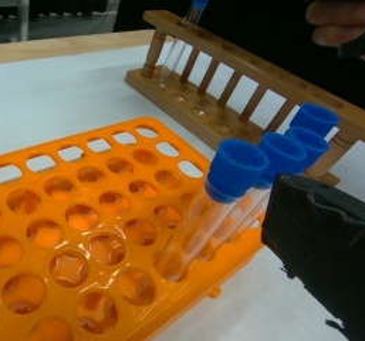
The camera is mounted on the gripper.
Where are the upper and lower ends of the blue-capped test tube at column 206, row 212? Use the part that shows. column 252, row 145 and column 162, row 276
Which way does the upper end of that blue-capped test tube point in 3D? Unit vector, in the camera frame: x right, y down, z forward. (0.33, -0.69, -0.65)
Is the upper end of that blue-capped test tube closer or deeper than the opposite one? closer
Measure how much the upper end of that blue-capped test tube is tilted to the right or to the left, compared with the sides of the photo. right by 35°
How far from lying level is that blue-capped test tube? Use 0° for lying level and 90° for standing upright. 86°
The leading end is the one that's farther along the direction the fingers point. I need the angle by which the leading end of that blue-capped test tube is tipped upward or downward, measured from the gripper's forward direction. down by 61°
